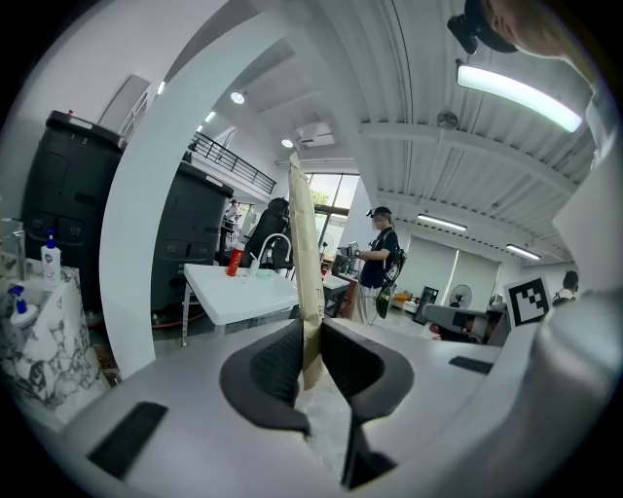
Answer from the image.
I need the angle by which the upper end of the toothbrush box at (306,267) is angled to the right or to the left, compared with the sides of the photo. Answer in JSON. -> {"direction": "left", "degrees": 6}
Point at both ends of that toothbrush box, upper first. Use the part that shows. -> (295,152) and (319,388)
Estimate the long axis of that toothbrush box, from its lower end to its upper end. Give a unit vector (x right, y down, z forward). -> [-0.10, -0.98, 0.18]
